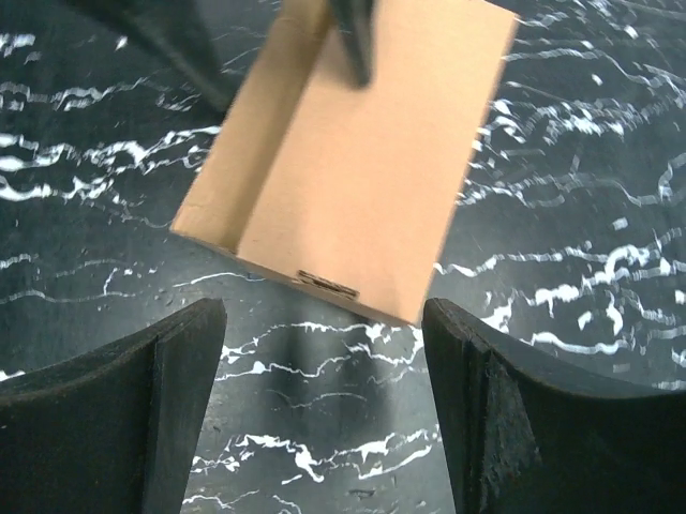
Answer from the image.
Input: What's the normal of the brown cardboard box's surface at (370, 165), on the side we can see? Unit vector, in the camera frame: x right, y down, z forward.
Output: x=0.07, y=-0.17, z=-0.98
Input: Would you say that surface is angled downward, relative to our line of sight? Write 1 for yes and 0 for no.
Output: 0
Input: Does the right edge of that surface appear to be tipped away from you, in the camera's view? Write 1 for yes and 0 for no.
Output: 1
